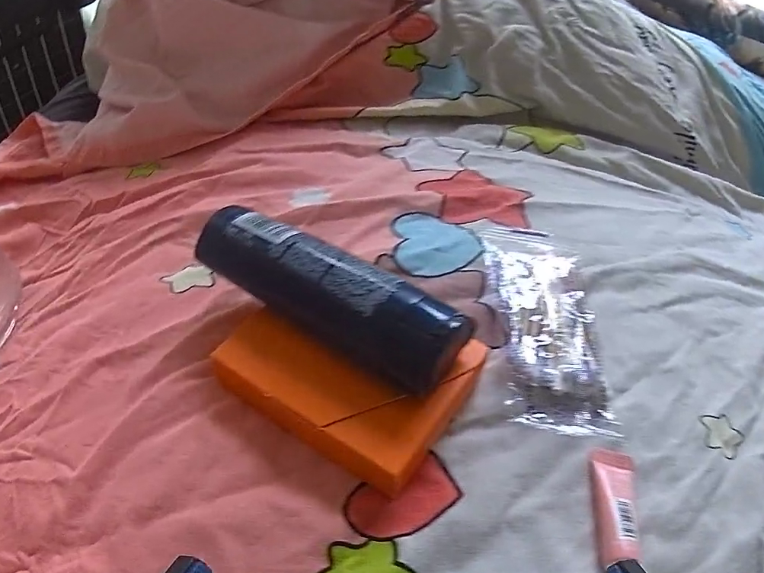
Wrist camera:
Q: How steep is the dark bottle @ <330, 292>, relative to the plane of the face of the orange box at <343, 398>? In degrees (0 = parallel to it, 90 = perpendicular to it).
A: 0°
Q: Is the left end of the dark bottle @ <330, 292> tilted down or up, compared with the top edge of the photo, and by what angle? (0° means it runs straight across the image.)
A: up by 30°
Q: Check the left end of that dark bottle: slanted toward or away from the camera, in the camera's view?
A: away from the camera
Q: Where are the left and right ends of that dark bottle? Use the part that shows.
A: <206, 223> and <452, 366>
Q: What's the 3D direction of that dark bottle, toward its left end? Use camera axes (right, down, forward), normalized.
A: (-0.79, -0.45, 0.41)
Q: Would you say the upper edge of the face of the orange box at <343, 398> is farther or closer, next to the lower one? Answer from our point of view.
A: farther
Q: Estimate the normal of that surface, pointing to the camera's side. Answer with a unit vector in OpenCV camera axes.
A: (0.04, -0.71, -0.70)
